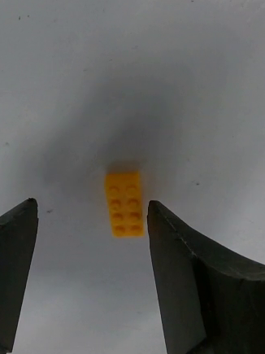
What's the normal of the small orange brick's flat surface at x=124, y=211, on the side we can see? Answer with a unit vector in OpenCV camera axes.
(-0.06, 0.47, -0.88)
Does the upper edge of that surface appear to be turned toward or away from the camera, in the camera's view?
toward
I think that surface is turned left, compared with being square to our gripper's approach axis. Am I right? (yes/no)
yes
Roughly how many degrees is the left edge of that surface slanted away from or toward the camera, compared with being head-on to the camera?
away by 6 degrees
